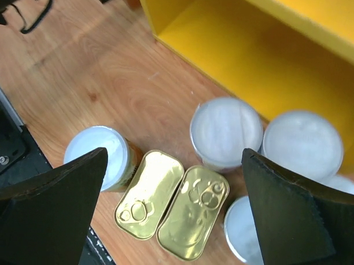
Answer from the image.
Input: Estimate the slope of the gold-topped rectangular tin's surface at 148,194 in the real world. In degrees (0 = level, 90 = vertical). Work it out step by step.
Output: Normal (right, down, forward): x=-0.13, y=-0.23, z=-0.96
Up: x=-0.17, y=-0.23, z=-0.96
Result: 2°
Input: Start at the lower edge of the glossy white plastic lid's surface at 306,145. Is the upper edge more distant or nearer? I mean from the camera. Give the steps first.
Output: Normal (right, down, forward): x=-0.17, y=-0.26, z=-0.95
Result: More distant
